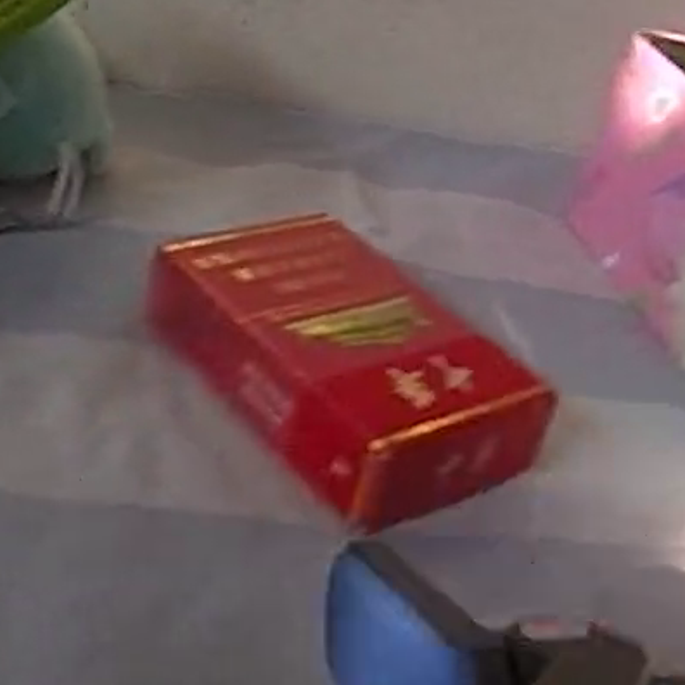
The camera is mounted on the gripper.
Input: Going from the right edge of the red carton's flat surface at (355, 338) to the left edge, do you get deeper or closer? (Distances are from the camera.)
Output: Closer.
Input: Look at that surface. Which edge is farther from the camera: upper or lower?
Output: Upper.
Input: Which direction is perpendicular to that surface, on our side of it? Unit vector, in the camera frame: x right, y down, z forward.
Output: [0.21, -0.82, -0.53]
